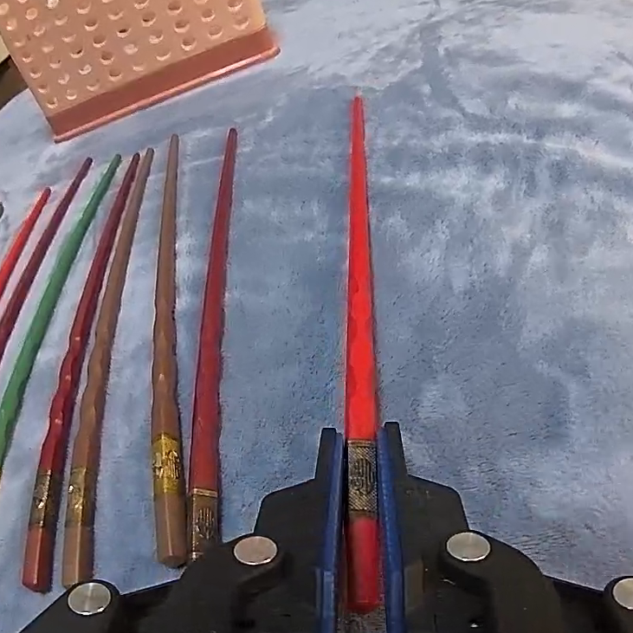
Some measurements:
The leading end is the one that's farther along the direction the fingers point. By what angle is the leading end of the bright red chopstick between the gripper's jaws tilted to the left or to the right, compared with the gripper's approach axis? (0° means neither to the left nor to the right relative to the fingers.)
Left by 1°
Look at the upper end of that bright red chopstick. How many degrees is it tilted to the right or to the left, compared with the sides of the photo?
Left by 1°
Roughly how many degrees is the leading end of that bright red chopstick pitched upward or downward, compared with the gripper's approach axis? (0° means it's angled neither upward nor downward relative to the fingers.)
Up by 30°
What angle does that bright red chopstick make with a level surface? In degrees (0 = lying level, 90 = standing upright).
4°
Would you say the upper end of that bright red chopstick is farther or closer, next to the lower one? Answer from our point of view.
Farther
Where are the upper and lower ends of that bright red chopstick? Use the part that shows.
(357, 96) and (364, 612)
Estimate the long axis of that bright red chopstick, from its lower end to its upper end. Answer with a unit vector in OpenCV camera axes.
x=0.05, y=-0.71, z=0.70
